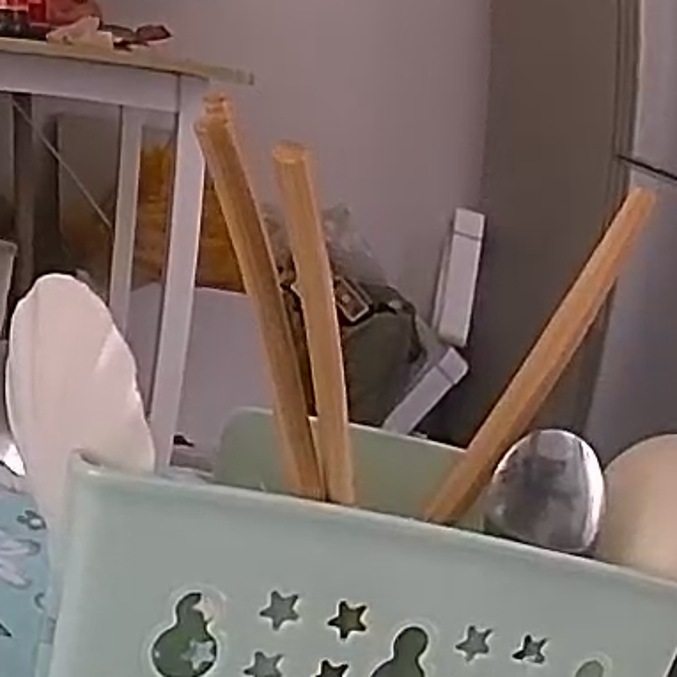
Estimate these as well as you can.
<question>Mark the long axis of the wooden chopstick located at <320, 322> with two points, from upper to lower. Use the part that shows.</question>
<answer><288, 143> and <338, 504></answer>
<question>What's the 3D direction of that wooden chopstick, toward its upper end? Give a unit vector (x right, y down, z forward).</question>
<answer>[-0.06, -0.78, -0.62]</answer>
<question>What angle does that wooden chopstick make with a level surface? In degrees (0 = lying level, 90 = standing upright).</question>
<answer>61°</answer>
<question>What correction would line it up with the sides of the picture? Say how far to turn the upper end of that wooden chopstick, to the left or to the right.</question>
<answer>turn it 8° right</answer>
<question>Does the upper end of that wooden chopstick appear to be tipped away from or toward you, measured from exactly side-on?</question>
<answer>toward</answer>
